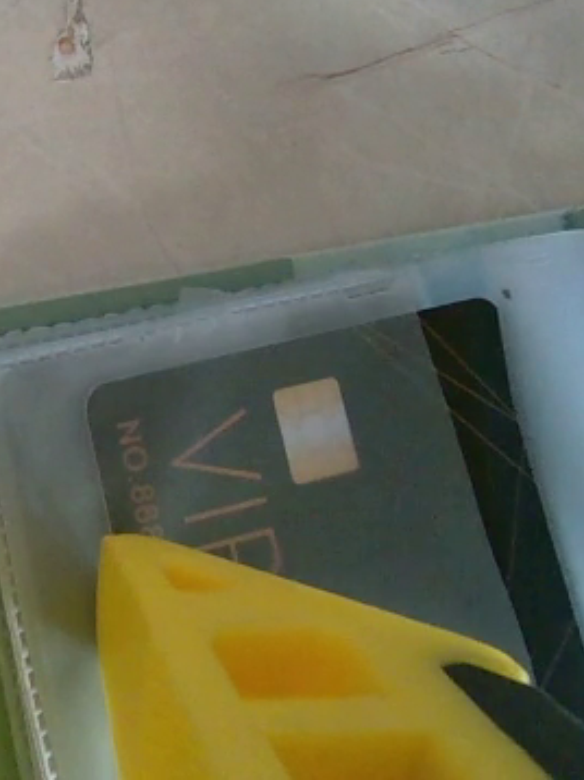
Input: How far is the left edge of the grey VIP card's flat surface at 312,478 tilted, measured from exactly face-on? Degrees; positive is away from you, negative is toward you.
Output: -30
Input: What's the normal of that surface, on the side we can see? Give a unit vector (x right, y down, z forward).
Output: [0.48, -0.01, -0.88]
